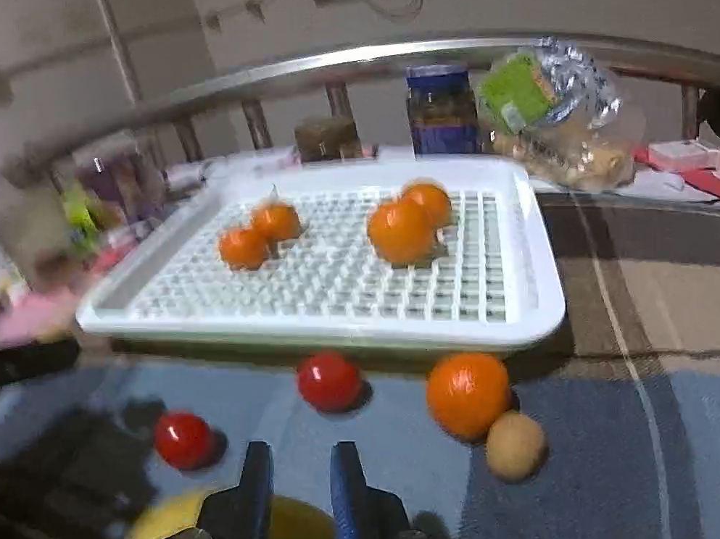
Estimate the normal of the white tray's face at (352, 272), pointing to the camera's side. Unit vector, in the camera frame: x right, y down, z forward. [-0.15, -0.85, -0.51]
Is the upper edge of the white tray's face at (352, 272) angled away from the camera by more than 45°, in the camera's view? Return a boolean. True
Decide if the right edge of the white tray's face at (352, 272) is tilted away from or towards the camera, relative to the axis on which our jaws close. Towards.
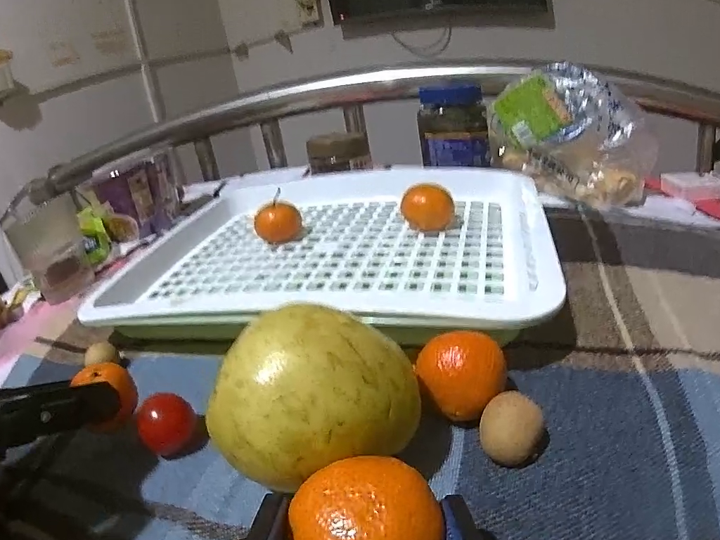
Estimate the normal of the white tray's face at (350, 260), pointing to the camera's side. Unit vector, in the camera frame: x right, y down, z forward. [-0.16, -0.88, -0.45]
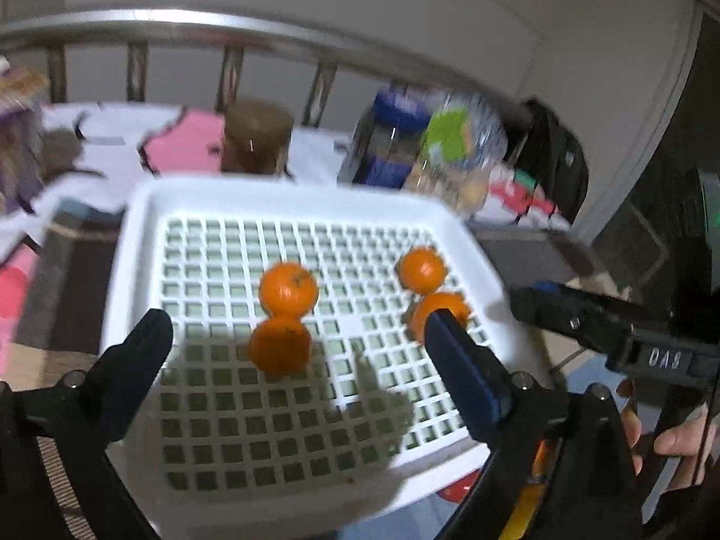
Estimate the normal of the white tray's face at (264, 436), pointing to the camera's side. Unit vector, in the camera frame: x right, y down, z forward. [0.38, -0.61, -0.69]
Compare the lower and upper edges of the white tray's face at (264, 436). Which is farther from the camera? Upper.
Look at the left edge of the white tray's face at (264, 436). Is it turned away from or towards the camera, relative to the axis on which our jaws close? Towards.
